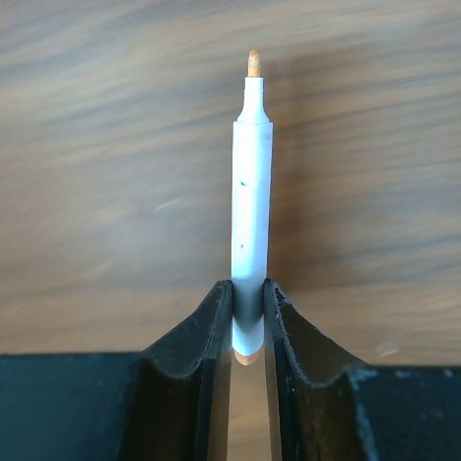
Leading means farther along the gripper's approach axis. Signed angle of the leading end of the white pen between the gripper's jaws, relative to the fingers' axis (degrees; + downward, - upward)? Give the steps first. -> Ends: upper 257,50; lower 245,364
Axis, lower to upper (right, down, forward): x=0.02, y=-0.95, z=-0.32
Fingers: x=0.04, y=-0.75, z=0.66
Result: -60
